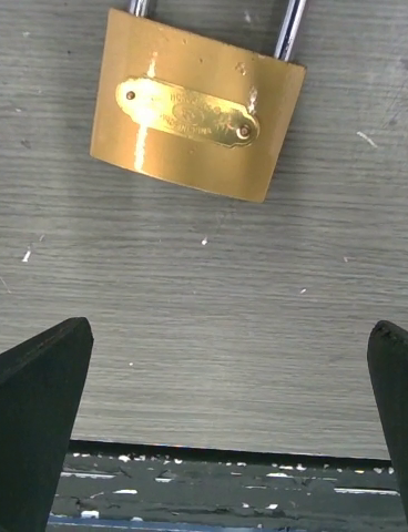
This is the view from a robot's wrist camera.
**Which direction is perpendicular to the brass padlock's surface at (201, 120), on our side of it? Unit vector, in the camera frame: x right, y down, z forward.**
(-0.03, 0.48, -0.88)

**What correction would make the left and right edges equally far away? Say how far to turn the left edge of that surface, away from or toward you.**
turn it 2° toward me

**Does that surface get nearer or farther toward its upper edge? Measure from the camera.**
nearer

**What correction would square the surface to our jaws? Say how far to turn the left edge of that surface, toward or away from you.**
turn it 1° away from me

